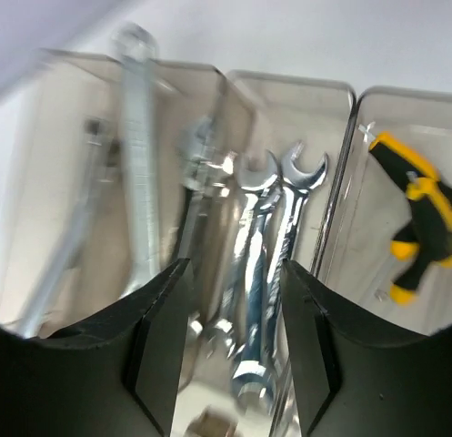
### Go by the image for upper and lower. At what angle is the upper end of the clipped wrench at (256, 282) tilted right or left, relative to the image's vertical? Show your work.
Ends: upper (262, 165); lower (248, 412)
Result: 3° right

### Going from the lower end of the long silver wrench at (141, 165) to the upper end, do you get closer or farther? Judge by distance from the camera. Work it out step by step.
Ends: upper (135, 24); lower (146, 294)
Axis, lower to upper (right, down, forward): x=0.03, y=-0.95, z=-0.30
Result: closer

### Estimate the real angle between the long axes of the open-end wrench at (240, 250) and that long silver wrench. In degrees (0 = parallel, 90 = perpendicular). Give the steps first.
Ends: lower (216, 355); upper (262, 150)
Axis, upper to lower (right, down, forward): x=-0.21, y=0.97, z=0.09
Other ends: upper (135, 24); lower (146, 294)
Other axis, lower to upper: x=0.03, y=-0.95, z=-0.30
Result: 16°

